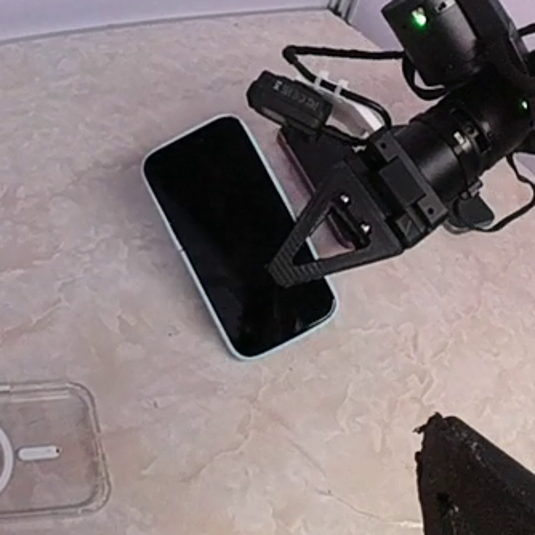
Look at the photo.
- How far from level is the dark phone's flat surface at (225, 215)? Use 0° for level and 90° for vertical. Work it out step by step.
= Normal (right, down, forward): x=0.02, y=-0.04, z=-1.00
Up: x=0.30, y=-0.63, z=-0.72
Result: 42°
